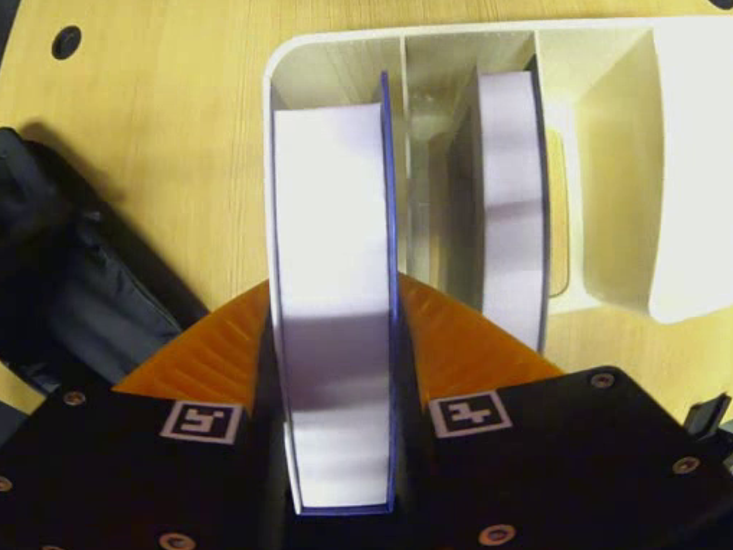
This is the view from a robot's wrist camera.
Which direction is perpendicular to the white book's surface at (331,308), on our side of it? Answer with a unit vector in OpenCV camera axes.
x=0.03, y=0.11, z=-0.99
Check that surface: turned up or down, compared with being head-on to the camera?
down
